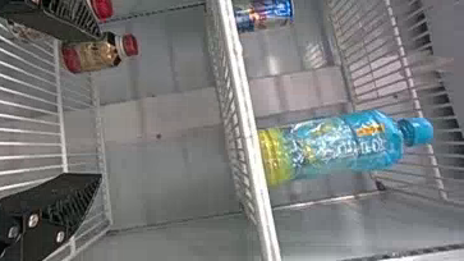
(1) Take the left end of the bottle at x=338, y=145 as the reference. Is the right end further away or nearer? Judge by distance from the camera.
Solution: further away
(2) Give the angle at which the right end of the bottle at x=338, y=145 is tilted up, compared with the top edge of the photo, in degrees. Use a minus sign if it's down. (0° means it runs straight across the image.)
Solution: 7
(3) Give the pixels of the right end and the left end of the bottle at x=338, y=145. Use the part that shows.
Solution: x=434, y=133 and x=262, y=154
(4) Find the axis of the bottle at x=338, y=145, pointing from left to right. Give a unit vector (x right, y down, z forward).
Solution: [0.99, -0.13, 0.09]
